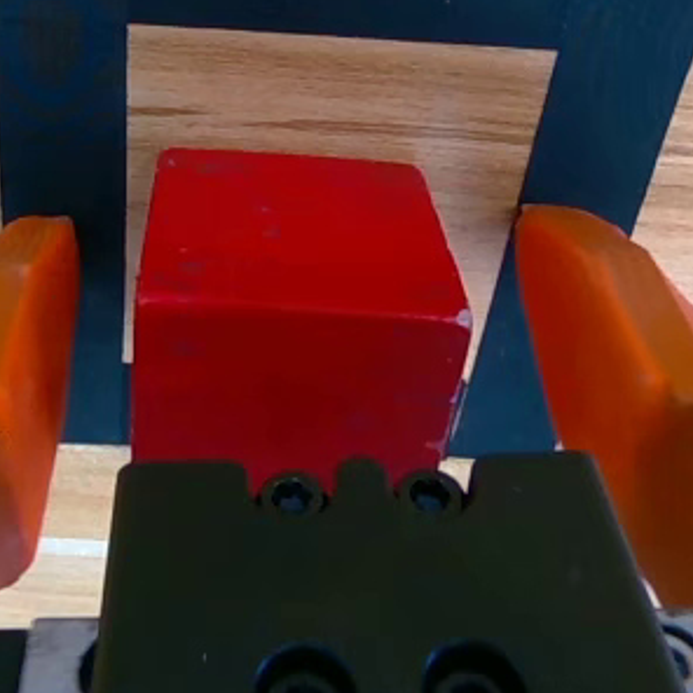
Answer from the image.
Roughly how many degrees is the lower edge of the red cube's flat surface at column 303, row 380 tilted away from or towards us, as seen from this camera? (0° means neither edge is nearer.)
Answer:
away by 40°
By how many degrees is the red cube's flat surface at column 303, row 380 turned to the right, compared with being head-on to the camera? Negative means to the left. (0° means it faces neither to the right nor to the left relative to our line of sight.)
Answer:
5
